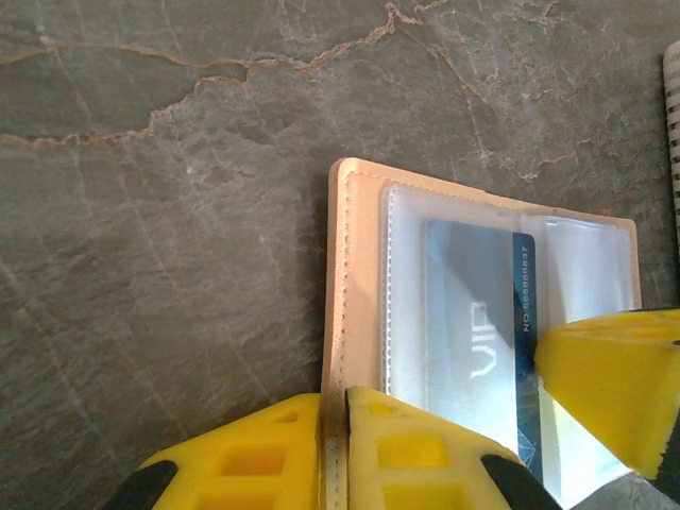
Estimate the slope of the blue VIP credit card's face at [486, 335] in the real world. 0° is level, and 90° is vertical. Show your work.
Normal (right, down, forward): x=0.55, y=-0.09, z=-0.83
Up: x=0.56, y=-0.09, z=-0.82
Result: 1°
